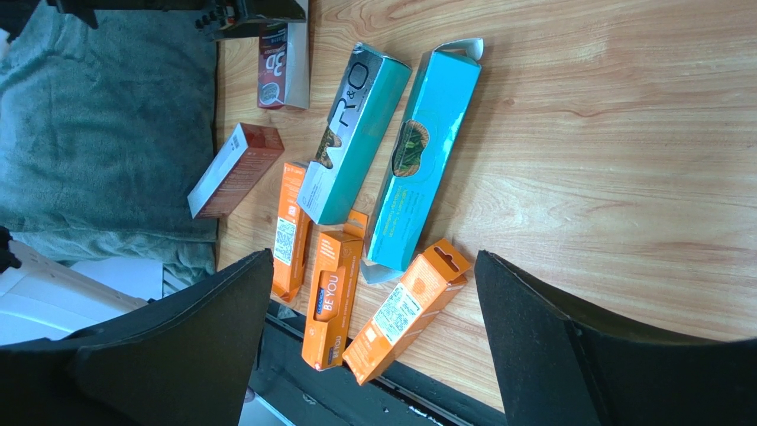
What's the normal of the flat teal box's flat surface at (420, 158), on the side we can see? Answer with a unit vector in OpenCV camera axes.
x=-0.10, y=0.28, z=-0.95

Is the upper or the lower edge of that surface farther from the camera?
Lower.

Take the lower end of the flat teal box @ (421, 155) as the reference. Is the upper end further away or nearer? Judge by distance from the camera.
Nearer.

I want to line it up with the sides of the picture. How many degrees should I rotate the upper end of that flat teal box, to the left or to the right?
Turn it 19° left.

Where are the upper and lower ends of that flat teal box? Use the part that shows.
(462, 32) and (384, 266)

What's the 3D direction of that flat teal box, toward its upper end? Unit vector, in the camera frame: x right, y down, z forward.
x=0.29, y=-0.91, z=-0.30

